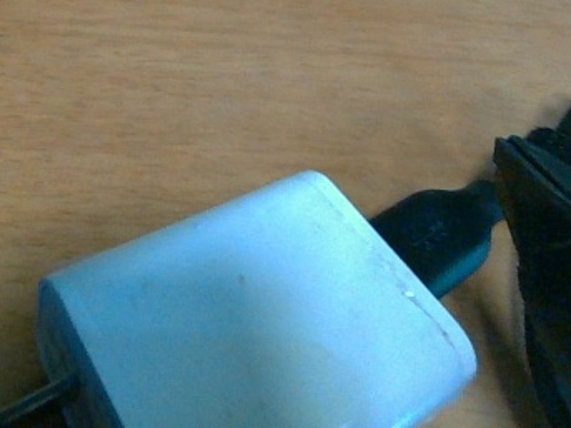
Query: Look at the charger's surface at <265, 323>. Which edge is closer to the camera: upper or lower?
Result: Lower
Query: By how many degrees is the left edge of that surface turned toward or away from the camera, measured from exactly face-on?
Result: Toward by 18°
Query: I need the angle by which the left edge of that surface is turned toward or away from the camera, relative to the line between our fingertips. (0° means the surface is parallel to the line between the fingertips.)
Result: Toward by 7°
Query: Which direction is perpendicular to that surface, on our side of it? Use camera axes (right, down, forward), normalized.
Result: (0.29, -0.60, -0.74)
